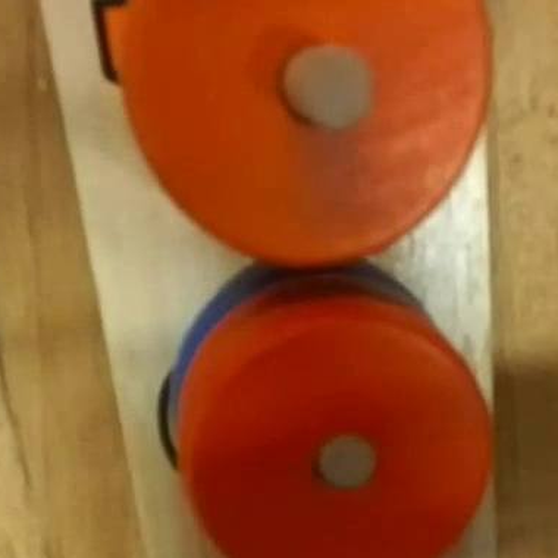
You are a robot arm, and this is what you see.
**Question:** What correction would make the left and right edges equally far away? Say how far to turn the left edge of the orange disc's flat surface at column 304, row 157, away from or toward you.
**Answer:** turn it away from me by 5°

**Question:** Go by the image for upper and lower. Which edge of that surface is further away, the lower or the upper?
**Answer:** lower

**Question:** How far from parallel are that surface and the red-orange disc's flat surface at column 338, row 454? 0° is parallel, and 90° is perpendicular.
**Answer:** 7°

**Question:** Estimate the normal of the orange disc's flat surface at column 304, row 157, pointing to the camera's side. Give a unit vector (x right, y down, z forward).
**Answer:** (0.06, 0.28, -0.96)

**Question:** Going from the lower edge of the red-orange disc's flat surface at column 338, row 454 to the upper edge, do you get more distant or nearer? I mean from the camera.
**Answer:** nearer

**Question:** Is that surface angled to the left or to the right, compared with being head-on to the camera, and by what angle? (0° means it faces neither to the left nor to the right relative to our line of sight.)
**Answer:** right by 10°

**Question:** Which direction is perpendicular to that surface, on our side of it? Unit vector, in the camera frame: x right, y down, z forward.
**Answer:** (0.11, 0.18, -0.98)

